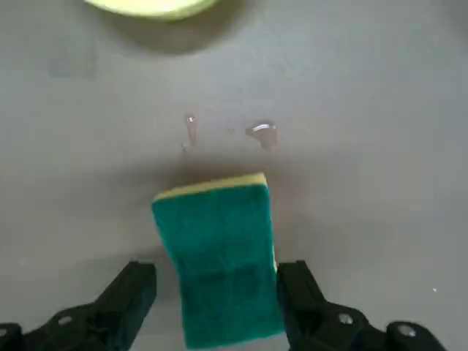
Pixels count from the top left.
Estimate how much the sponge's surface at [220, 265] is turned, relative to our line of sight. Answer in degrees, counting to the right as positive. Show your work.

Normal (right, down, forward): [0.00, 0.19, -0.98]
Result: -3

